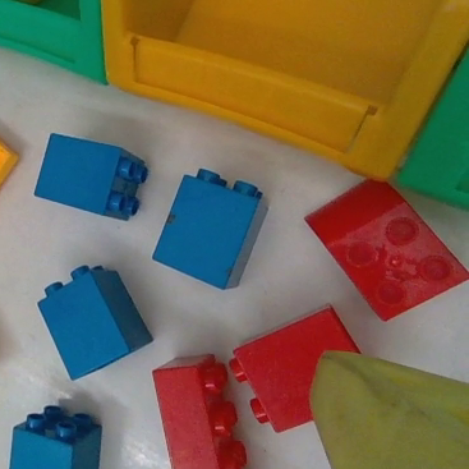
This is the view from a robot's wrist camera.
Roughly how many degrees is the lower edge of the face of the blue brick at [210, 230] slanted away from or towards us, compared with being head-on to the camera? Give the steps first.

Normal (right, down, forward): (-0.15, -0.05, -0.99)
Result: towards by 4°

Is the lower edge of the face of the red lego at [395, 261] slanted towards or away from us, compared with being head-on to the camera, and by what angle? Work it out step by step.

Normal (right, down, forward): (-0.17, -0.08, -0.98)
Result: towards by 2°

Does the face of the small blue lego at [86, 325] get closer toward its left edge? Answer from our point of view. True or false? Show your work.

Normal (right, down, forward): (-0.17, -0.05, -0.98)
Result: false

